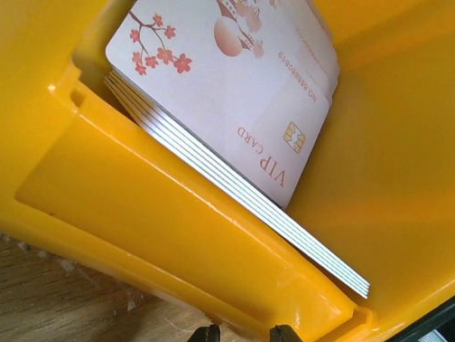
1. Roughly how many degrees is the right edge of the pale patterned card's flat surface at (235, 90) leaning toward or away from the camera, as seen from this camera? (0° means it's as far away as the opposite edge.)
away by 42°
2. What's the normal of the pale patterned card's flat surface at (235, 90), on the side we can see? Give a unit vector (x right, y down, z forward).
(0.64, -0.04, -0.76)
